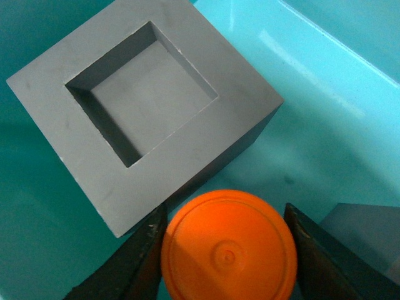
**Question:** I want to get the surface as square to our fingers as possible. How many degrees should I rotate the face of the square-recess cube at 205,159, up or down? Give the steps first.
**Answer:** Normal (right, down, forward): x=-0.03, y=-0.22, z=-0.98
Fingers: x=0.01, y=-0.49, z=0.87
Result: Turn it down by 42°

